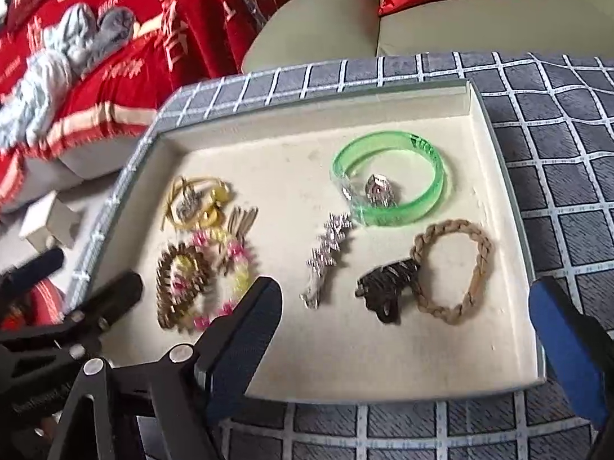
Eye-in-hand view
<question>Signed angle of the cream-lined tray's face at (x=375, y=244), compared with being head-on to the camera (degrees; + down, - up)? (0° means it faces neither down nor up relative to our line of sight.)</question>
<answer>-30</answer>
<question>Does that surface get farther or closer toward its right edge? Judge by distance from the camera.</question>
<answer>closer</answer>
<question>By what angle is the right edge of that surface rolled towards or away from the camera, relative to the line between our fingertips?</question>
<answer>towards by 6 deg</answer>
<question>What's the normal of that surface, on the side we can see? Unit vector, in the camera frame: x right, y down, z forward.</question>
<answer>x=-0.32, y=-0.53, z=-0.79</answer>
